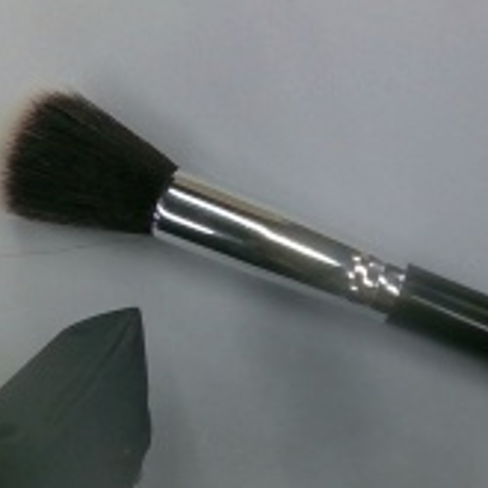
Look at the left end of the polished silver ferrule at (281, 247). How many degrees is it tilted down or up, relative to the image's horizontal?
22° up
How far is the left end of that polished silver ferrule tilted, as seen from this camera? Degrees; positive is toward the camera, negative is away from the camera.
-5
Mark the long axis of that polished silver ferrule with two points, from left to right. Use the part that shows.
(159, 198) and (398, 295)
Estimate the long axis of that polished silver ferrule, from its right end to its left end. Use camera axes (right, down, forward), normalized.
(-0.92, -0.37, 0.14)
